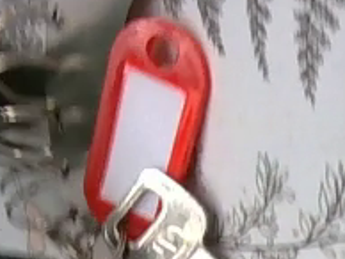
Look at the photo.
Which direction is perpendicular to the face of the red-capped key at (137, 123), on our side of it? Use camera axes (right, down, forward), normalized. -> (-0.58, 0.11, -0.81)
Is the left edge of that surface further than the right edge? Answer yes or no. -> Yes.
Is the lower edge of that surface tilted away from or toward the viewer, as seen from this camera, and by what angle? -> 8 degrees away.
